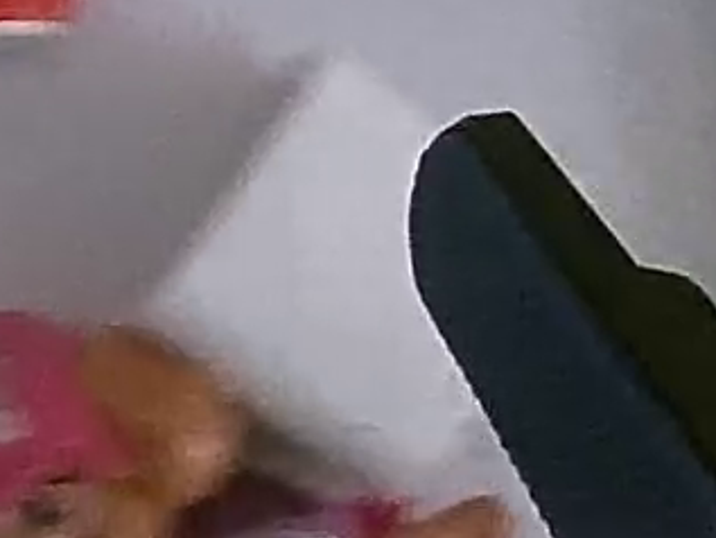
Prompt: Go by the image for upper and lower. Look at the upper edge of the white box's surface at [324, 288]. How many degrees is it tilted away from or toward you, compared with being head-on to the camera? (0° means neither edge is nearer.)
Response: 2 deg toward

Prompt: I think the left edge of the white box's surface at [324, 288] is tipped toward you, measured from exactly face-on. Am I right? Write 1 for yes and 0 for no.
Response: 1

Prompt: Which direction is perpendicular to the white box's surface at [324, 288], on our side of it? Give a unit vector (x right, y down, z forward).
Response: [0.31, 0.02, -0.95]

